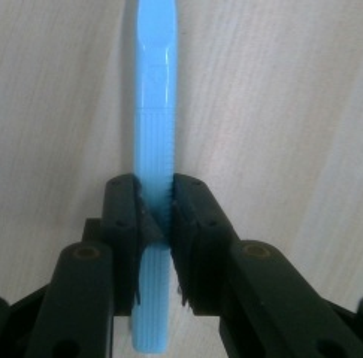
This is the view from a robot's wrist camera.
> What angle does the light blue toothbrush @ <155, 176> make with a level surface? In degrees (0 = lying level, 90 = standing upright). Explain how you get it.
Ends: lower <154, 352>; upper <156, 0>
Axis, upper to lower (right, down, forward): [-0.02, 0.98, 0.18]
Up: [0.19, 0.23, -0.95]
Result: 3°
